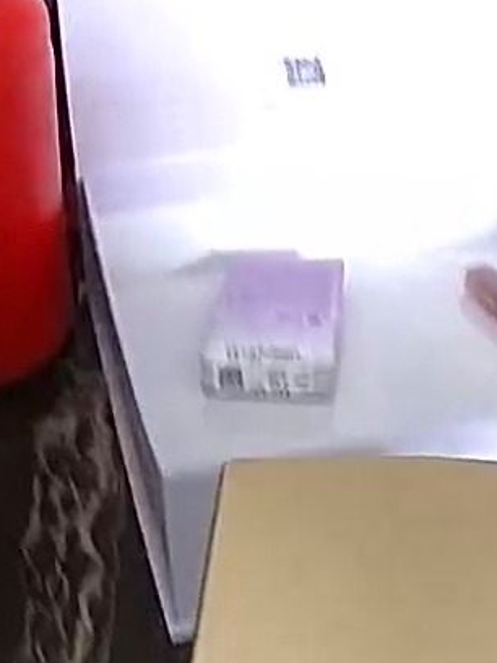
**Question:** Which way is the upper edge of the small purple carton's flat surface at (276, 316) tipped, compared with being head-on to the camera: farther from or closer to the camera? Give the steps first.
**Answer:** Normal (right, down, forward): (-0.01, -0.86, -0.51)
Result: farther from the camera

